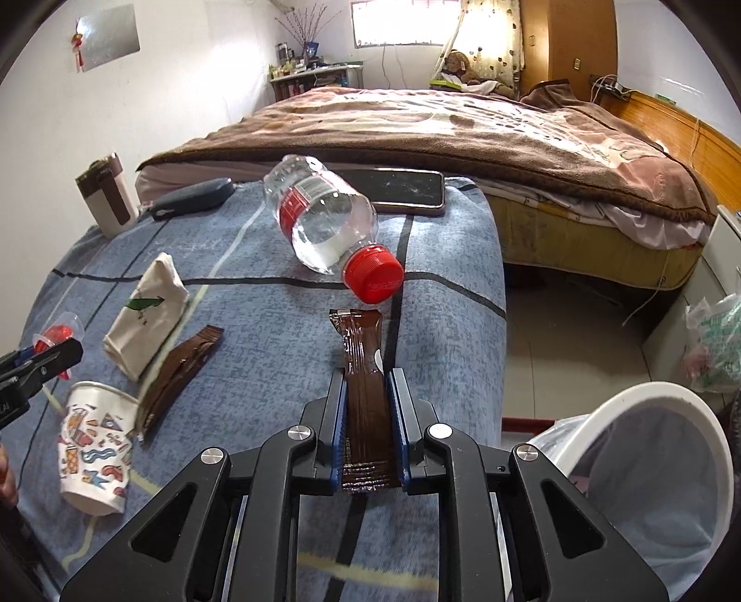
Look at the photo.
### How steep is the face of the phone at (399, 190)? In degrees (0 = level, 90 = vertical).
4 degrees

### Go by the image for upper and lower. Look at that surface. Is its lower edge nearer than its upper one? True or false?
true

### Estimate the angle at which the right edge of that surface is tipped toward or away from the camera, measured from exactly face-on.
1 degree toward the camera

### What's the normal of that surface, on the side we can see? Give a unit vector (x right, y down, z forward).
[-0.07, -0.62, -0.78]

